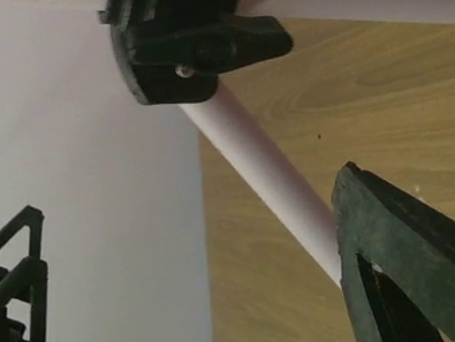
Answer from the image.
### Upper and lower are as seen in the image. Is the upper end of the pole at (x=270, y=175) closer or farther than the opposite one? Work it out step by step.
Ends: upper (x=200, y=90); lower (x=351, y=272)
Axis, lower to upper (right, down, forward): [-0.60, -0.71, -0.37]
Result: closer

